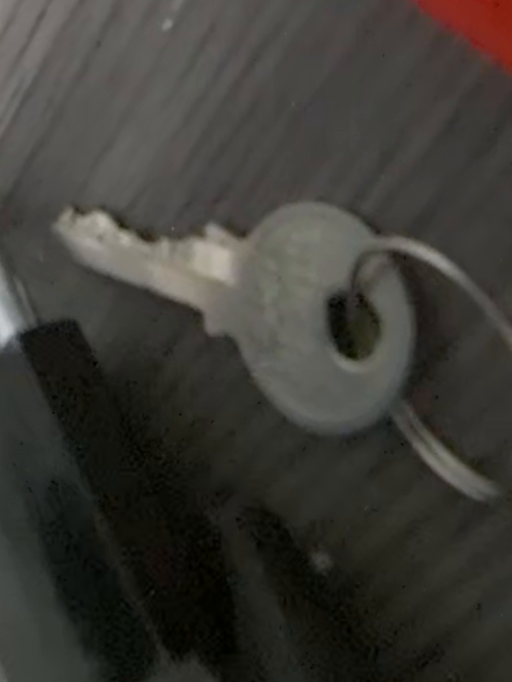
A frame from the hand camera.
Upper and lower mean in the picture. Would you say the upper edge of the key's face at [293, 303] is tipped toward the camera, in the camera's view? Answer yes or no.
yes
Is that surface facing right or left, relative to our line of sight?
left
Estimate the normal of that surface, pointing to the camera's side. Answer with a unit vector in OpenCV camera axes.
[-0.61, 0.16, -0.78]
